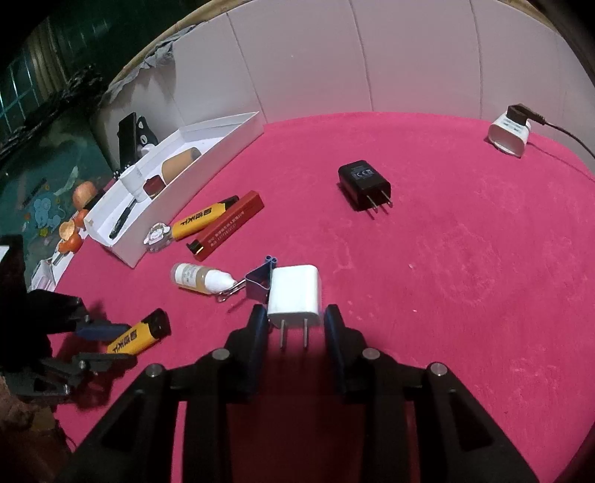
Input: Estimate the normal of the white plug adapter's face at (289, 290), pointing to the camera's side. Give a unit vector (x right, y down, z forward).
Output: [-0.16, -0.65, -0.74]
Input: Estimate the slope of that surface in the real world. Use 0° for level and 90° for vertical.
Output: 6 degrees.
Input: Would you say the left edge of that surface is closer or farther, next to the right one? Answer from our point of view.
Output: Farther.
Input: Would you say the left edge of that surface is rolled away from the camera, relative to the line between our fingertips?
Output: Yes.
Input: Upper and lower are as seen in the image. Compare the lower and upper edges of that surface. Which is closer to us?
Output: The lower edge.
